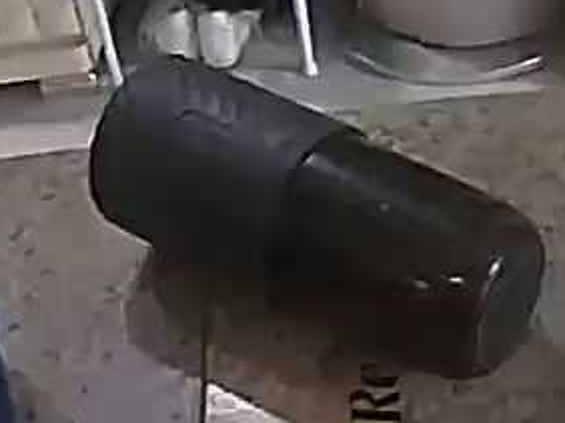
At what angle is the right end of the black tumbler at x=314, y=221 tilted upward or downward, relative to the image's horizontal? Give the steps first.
Ends: right x=527, y=328; left x=103, y=112
Result: Downward by 27°

